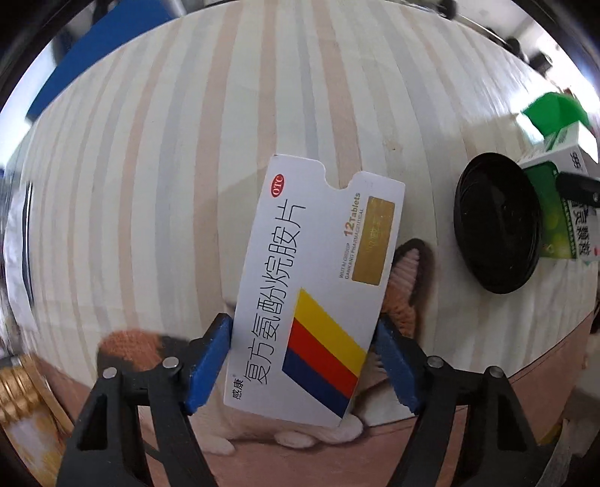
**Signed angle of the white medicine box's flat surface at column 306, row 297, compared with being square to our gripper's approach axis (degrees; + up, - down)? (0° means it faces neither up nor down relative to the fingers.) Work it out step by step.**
Normal (right, down, forward): (-0.05, -0.07, -1.00)
Fingers: (0.00, -0.21, 0.98)
Result: 17

